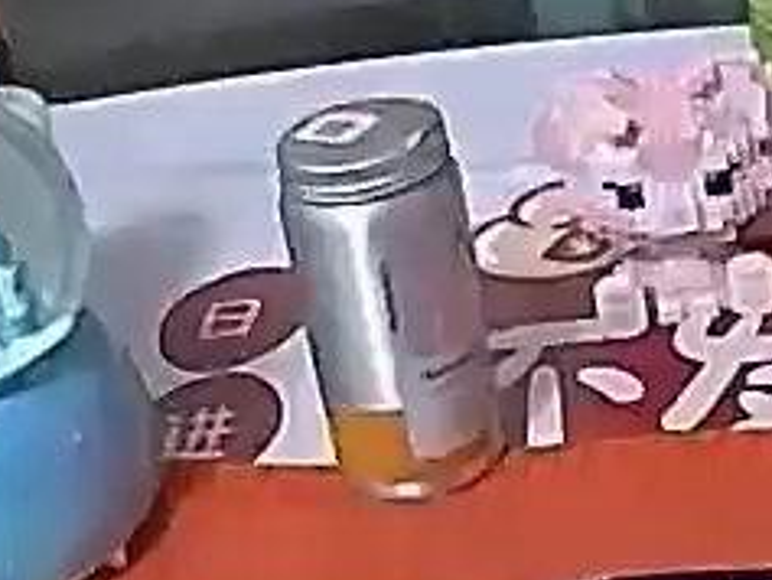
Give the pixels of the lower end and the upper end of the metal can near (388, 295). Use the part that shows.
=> (427, 496) and (351, 95)
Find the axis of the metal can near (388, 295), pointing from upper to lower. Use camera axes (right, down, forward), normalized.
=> (0.18, 0.91, 0.38)
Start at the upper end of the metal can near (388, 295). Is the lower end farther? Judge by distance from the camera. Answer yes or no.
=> Yes
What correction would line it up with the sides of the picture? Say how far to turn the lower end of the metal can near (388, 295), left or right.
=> Turn it 11° left
